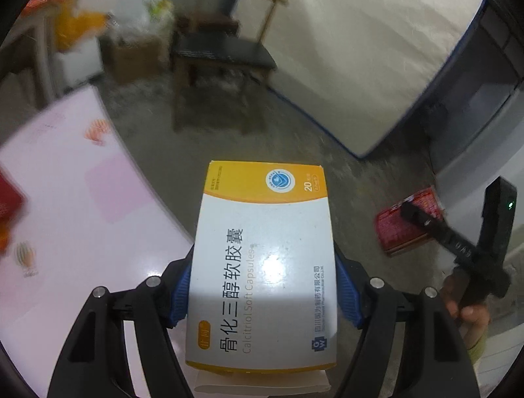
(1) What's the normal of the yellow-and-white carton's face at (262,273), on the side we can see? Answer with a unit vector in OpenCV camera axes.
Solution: [0.02, -0.50, -0.87]
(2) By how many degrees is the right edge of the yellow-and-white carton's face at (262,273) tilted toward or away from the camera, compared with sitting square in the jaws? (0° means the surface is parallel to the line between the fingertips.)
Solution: 0°.
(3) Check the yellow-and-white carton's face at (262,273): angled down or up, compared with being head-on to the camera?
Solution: Up.
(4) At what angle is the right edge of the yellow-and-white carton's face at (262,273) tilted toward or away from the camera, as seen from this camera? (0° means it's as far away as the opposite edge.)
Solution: Away by 1°.
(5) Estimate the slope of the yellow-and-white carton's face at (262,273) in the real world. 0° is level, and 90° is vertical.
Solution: 18°.
